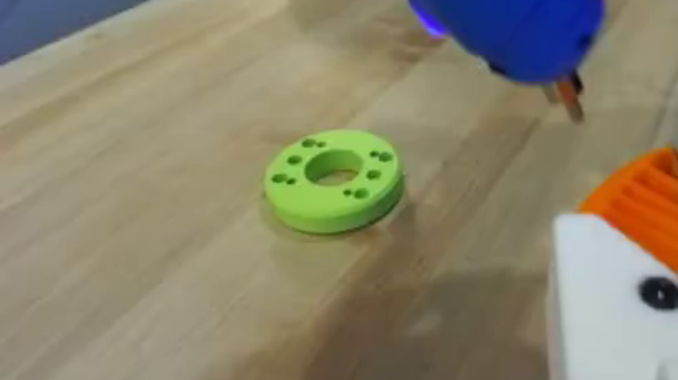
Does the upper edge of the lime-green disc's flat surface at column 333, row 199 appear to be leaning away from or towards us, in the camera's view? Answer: Away.
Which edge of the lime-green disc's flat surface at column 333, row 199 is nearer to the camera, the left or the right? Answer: Right.
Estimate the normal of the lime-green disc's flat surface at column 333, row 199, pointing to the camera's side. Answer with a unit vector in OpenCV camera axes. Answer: (-0.17, -0.73, -0.66)
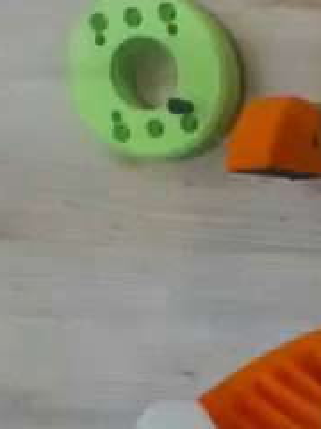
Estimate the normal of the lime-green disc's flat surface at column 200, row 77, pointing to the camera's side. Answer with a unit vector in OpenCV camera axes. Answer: (-0.52, 0.04, -0.85)
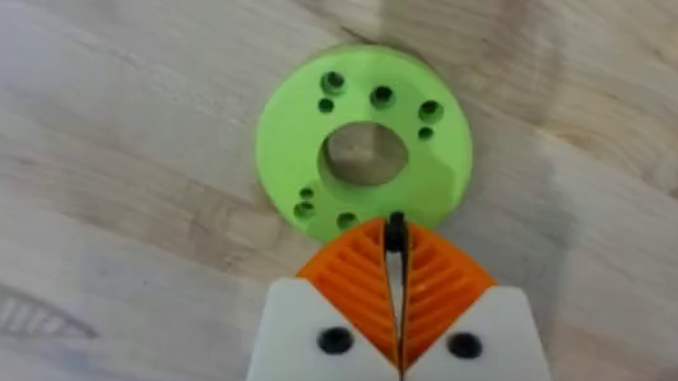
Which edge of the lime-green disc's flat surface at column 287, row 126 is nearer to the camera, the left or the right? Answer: Right.
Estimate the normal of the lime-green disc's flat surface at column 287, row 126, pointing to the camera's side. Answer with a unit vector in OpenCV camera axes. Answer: (-0.09, 0.46, -0.89)
